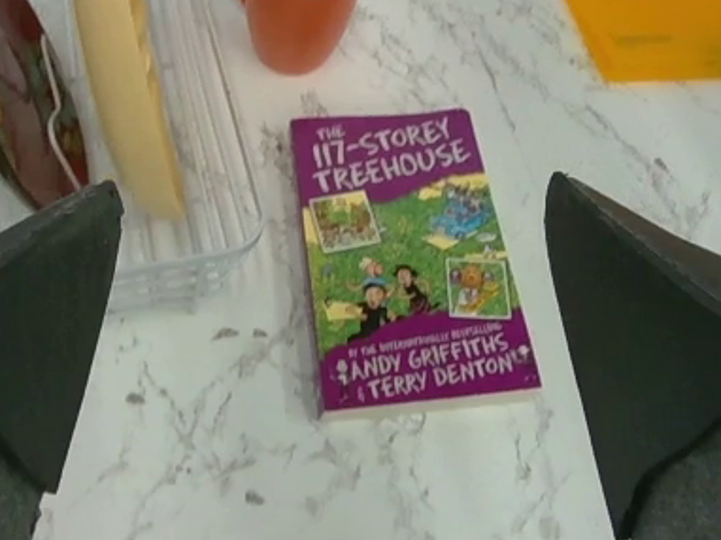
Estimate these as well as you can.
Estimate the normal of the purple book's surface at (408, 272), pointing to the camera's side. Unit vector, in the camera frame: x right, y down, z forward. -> [0.15, -0.39, -0.91]
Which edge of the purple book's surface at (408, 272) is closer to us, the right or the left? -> The left edge.
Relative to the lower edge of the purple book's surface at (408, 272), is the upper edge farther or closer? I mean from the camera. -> Farther.
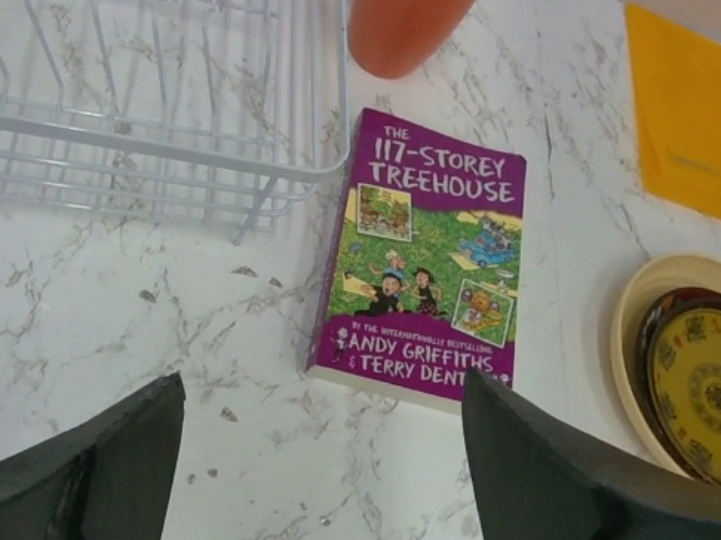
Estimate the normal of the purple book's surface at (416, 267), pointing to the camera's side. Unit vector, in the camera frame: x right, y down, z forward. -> [0.32, -0.40, -0.86]
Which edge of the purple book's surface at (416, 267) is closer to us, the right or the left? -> The left edge.
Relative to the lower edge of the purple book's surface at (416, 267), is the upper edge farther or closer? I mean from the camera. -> Farther.
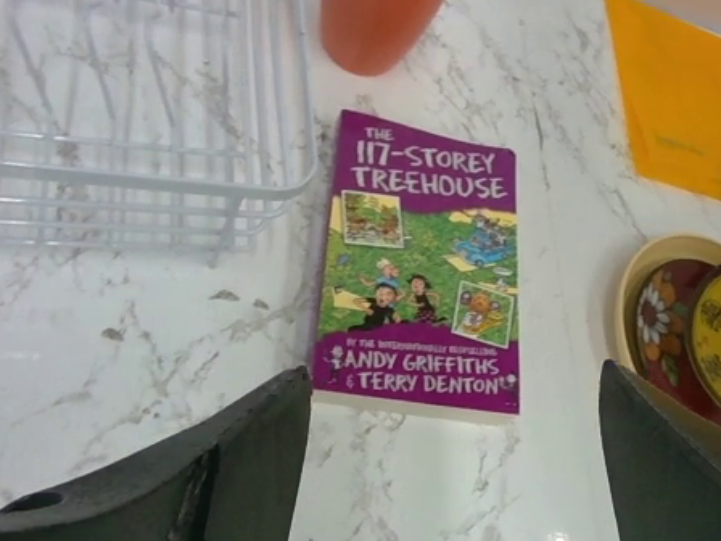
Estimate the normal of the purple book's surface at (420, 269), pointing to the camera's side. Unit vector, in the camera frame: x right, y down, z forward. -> [0.25, -0.42, -0.87]
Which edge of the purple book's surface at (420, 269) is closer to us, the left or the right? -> The left edge.
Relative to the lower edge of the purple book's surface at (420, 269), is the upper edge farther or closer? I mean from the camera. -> Farther.
